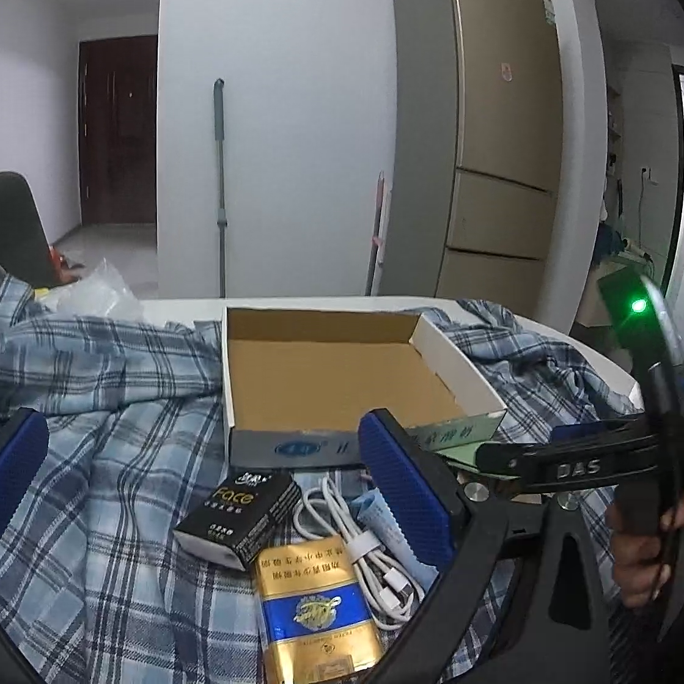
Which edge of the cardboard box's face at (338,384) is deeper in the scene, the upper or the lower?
upper
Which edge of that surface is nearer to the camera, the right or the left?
left
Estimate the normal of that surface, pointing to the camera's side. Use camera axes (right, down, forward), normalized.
[0.21, -0.85, -0.49]
